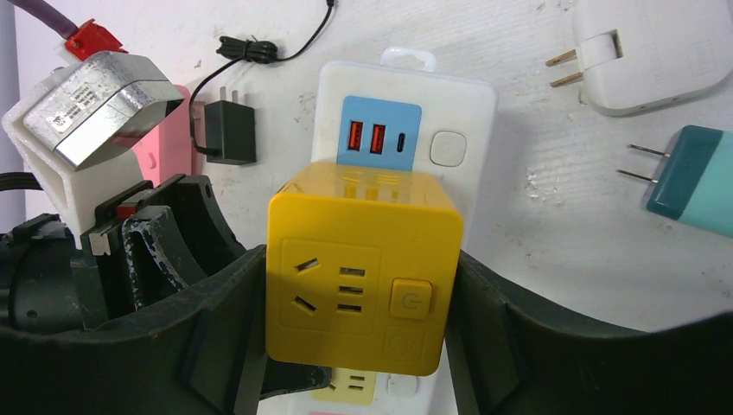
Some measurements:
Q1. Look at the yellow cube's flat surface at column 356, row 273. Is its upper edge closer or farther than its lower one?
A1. closer

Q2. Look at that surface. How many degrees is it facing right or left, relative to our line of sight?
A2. 6 degrees left

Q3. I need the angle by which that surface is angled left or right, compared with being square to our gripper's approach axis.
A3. 6 degrees left

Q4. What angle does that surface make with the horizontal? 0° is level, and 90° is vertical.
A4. 29 degrees

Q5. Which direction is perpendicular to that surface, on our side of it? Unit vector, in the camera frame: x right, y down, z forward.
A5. [-0.08, 0.25, -0.97]

